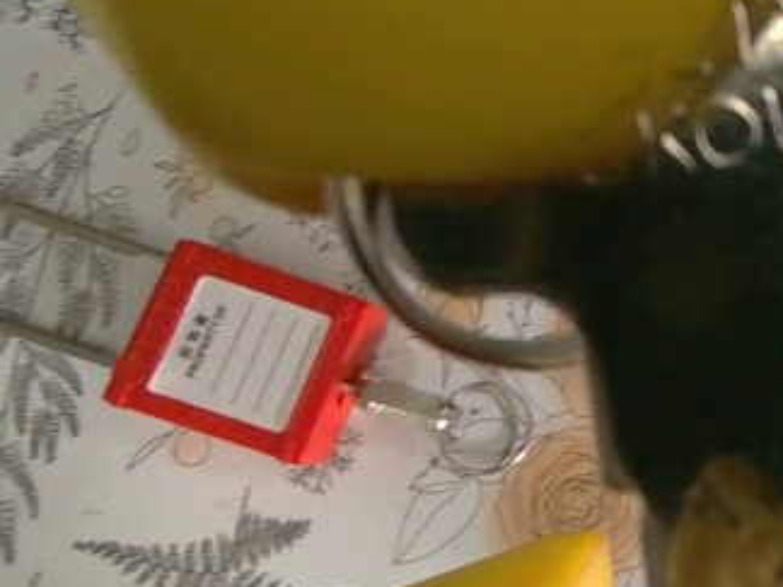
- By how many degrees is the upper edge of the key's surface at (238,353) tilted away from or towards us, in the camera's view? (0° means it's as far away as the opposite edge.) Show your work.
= Normal (right, down, forward): x=-0.23, y=-0.11, z=-0.97
Result: away by 3 degrees
